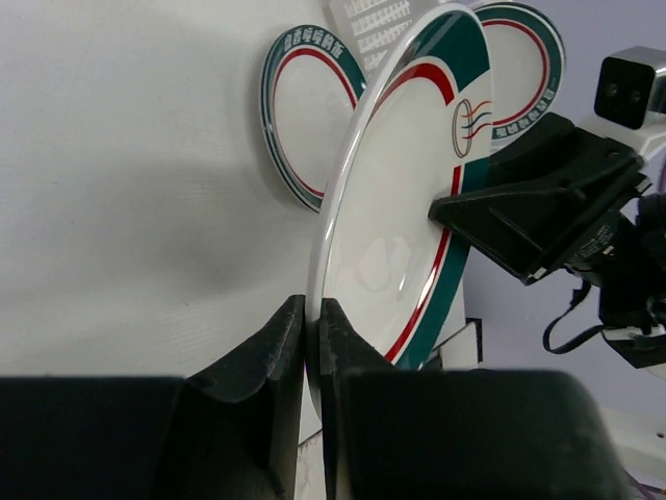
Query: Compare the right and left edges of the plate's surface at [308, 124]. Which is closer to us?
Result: Left
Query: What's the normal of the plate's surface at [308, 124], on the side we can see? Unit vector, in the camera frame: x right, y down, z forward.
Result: (0.81, -0.01, -0.58)
